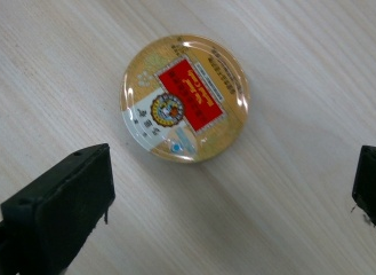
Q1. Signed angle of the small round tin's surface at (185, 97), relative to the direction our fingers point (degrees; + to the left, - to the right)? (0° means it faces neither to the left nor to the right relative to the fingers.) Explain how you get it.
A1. Normal (right, down, forward): [-0.03, -0.07, -1.00]
Fingers: [0.08, -0.31, 0.95]
Result: -3

